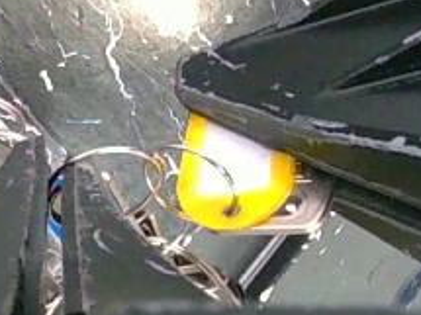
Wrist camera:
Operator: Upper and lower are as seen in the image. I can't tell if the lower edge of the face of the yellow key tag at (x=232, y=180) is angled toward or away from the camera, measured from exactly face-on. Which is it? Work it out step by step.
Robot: Normal (right, down, forward): [-0.31, -0.65, -0.69]
Result: toward
